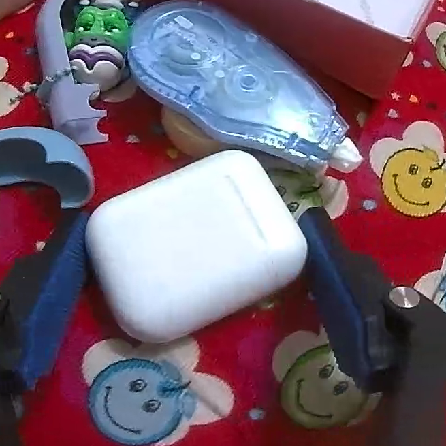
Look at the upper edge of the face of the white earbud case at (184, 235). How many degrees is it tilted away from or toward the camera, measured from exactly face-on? 16 degrees away.
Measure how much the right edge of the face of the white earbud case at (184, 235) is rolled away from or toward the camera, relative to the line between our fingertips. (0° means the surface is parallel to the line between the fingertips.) 2 degrees toward.
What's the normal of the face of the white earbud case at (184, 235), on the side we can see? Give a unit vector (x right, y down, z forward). x=0.02, y=-0.30, z=-0.95
